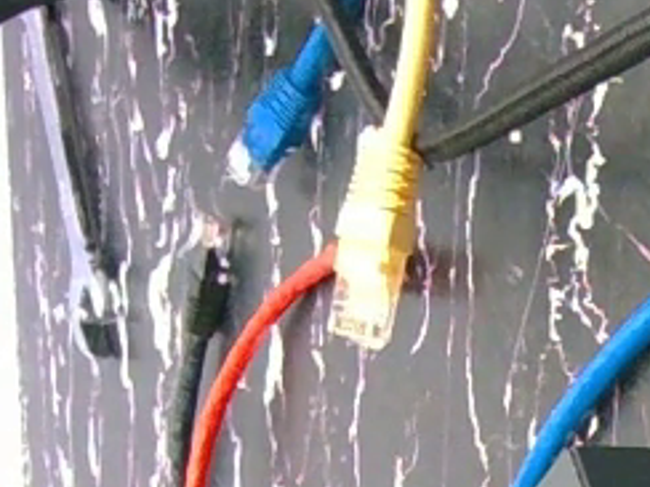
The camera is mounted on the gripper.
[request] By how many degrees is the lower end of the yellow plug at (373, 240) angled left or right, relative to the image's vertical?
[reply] left by 7°
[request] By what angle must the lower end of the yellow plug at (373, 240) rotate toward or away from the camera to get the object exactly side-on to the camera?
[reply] turn it toward the camera by 3°
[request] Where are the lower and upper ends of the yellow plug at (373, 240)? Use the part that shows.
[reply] (359, 346) and (387, 132)
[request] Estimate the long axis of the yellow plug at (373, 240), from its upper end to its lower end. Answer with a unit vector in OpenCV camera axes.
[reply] (-0.17, 0.98, 0.06)
